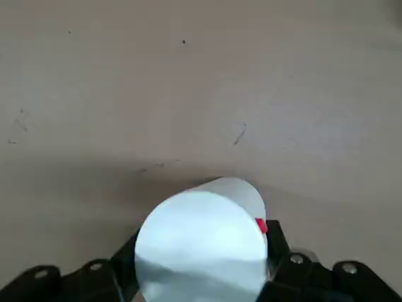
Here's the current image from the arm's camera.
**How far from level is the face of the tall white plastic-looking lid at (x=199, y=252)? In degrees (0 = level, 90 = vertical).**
7 deg

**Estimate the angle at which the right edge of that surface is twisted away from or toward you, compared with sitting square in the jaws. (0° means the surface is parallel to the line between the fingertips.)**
6 deg toward

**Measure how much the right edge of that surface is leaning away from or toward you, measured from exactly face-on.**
12 deg toward

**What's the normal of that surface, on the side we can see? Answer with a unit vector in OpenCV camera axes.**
(-0.20, -0.01, -0.98)

